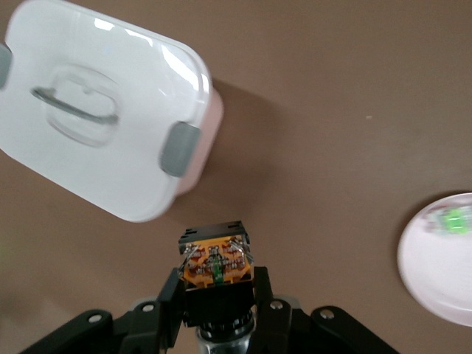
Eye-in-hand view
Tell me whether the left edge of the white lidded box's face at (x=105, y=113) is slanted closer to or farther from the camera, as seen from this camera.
farther
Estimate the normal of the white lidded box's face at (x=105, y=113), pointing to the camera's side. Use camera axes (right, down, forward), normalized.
(-0.28, 0.05, -0.96)
